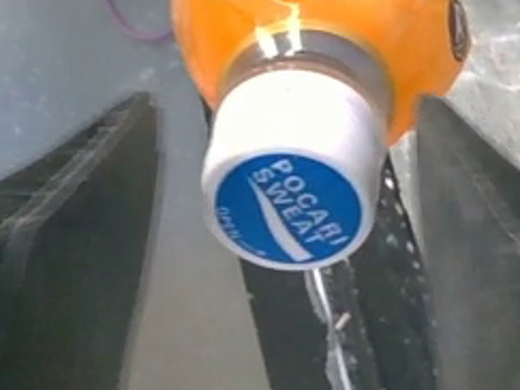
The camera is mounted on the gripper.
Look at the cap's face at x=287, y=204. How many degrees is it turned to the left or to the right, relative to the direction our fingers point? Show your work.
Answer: Normal (right, down, forward): x=-0.13, y=0.67, z=-0.73
Fingers: x=0.04, y=-0.89, z=0.46
Result: 4° to the left
